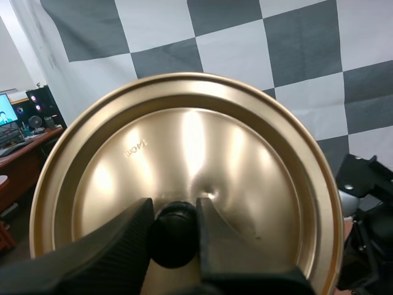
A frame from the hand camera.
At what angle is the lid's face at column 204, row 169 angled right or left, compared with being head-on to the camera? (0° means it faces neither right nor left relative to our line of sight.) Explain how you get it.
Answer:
Normal (right, down, forward): [-0.05, -0.10, -0.99]
Result: left by 1 deg
